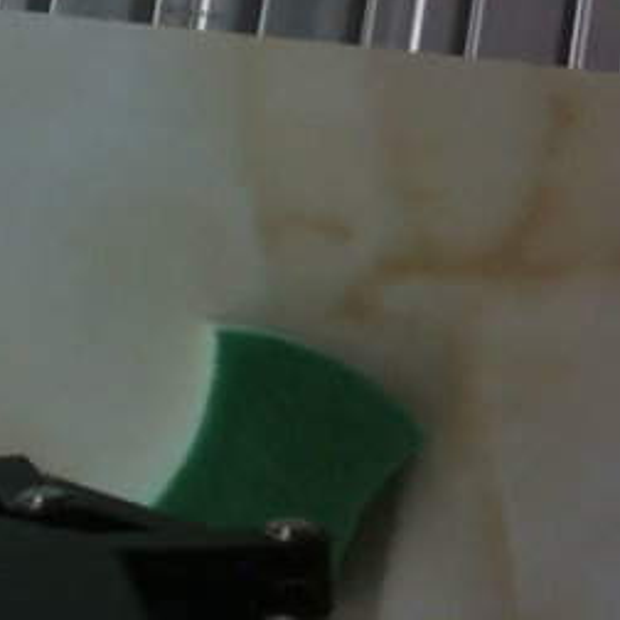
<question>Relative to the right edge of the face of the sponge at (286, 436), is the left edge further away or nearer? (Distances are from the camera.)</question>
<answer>nearer</answer>
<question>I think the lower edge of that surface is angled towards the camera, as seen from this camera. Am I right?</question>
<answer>no</answer>
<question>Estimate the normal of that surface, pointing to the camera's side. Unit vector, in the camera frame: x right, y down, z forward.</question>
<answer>x=0.29, y=0.07, z=-0.95</answer>
